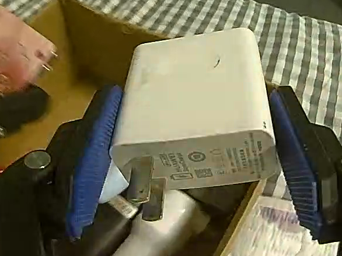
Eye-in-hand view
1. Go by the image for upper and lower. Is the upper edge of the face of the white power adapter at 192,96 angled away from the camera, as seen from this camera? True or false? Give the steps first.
Normal (right, down, forward): [-0.24, -0.60, -0.77]
Result: true
